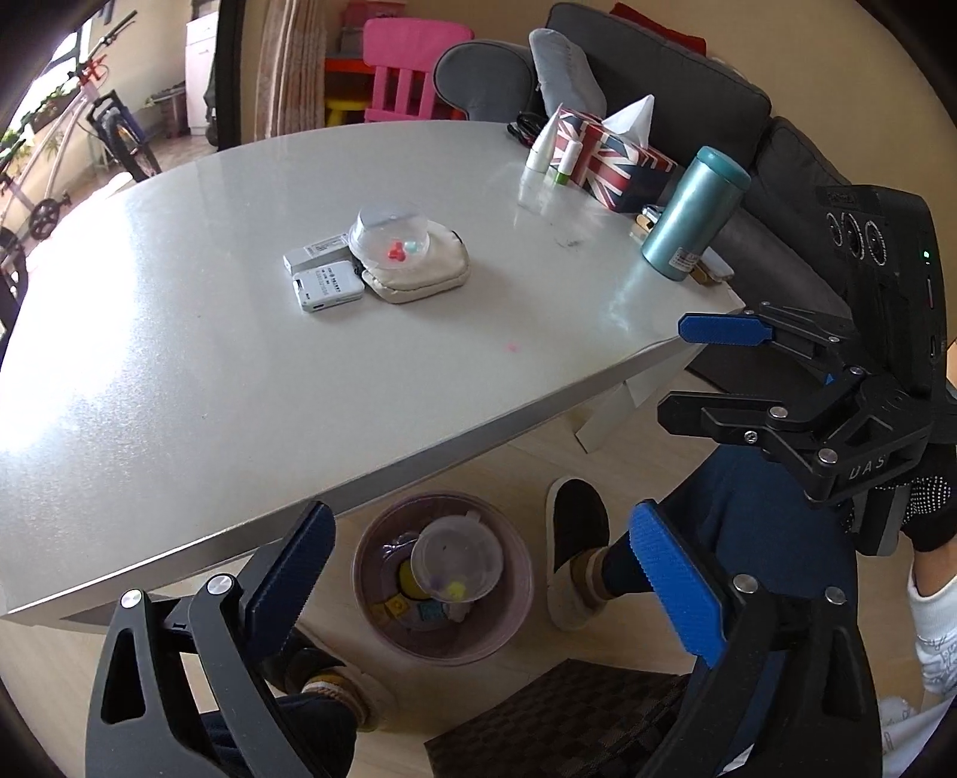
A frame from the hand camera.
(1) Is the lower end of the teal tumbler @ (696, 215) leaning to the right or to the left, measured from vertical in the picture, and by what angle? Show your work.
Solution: Ends: lower (658, 271); upper (731, 159)
Result: Left by 33°
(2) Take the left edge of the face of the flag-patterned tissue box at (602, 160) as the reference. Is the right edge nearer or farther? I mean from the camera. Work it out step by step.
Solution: Normal (right, down, forward): x=-0.81, y=0.37, z=-0.46
Result: Nearer
